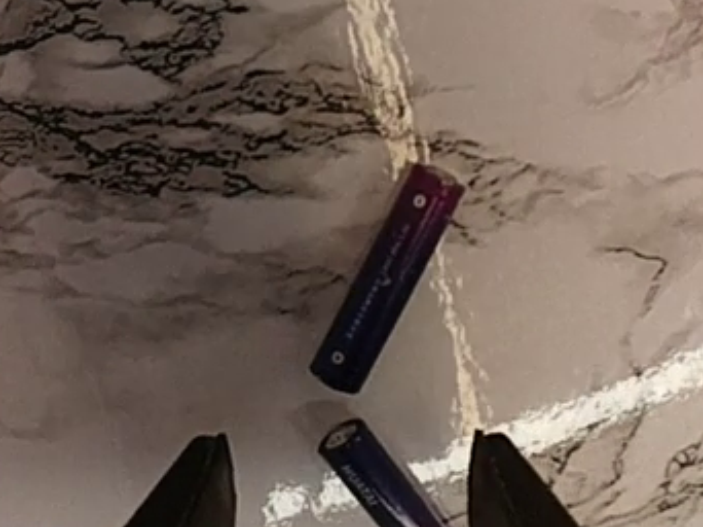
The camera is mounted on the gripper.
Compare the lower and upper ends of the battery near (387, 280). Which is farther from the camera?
The lower end.
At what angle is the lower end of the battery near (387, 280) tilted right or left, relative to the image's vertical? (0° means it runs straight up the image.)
28° left.
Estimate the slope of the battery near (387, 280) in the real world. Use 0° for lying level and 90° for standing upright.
0°.
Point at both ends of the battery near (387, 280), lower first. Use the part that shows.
(329, 386) and (444, 173)
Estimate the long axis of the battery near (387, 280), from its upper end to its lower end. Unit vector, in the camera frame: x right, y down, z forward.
(-0.46, 0.87, 0.14)
